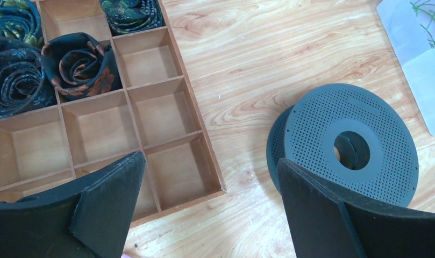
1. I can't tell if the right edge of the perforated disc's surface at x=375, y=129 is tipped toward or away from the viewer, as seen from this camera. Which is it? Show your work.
Normal (right, down, forward): x=0.16, y=-0.27, z=-0.95
Result: away
